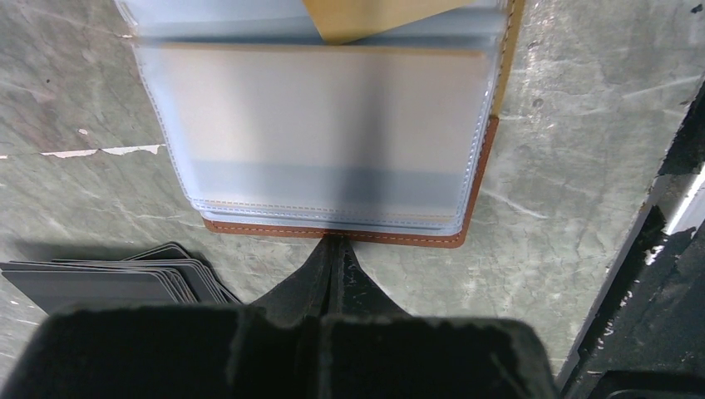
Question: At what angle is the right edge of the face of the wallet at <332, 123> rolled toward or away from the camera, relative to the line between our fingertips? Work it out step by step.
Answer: Normal (right, down, forward): x=-0.12, y=0.59, z=-0.80
Line between the fingertips: x=1.00, y=0.01, z=0.00
Result: Toward by 6°

